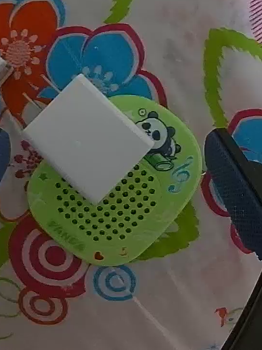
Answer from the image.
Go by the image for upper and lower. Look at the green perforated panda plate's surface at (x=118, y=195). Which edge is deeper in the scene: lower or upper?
Lower.
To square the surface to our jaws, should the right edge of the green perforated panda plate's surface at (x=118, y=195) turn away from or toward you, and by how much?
Turn it 2° away from me.
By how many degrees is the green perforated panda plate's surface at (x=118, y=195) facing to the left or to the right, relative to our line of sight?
0°.
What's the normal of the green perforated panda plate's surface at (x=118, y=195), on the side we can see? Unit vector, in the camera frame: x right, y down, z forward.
x=0.05, y=0.13, z=-0.99
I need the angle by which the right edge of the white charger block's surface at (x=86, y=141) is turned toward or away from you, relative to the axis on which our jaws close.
2° toward.
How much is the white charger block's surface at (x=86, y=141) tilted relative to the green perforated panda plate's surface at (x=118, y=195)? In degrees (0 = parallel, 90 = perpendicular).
0°.
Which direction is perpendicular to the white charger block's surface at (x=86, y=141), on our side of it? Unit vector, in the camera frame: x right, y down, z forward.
x=0.05, y=0.13, z=-0.99
